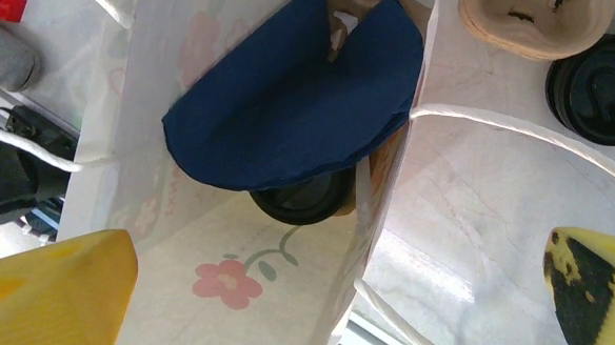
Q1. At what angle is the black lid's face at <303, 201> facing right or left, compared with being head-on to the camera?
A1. Left by 17°

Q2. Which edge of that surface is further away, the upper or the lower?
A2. Lower

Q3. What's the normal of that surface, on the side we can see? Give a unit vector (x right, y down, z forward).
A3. x=-0.28, y=0.21, z=-0.94

